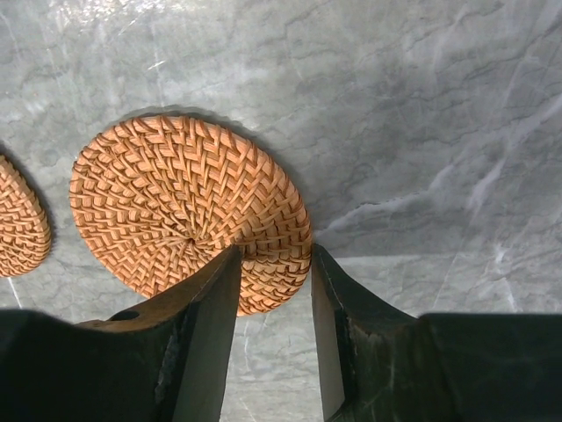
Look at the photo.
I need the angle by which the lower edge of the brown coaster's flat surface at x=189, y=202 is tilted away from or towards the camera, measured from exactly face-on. Away from the camera by 35 deg
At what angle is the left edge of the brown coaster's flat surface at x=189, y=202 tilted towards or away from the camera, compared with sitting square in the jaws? Away from the camera by 8 deg
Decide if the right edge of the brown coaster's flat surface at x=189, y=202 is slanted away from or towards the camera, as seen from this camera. Towards the camera
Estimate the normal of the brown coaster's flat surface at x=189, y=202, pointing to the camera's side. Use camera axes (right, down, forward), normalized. [-0.17, 0.55, -0.82]
